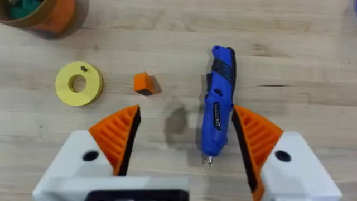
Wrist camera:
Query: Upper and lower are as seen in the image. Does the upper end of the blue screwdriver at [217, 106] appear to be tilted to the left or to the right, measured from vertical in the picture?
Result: right
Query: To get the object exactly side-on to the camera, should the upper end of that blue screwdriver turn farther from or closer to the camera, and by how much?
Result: turn it closer to the camera by 5°
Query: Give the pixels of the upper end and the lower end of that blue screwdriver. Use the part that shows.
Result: [227, 46] and [208, 167]
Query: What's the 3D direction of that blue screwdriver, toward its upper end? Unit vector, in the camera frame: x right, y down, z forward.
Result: [0.17, -0.98, 0.08]
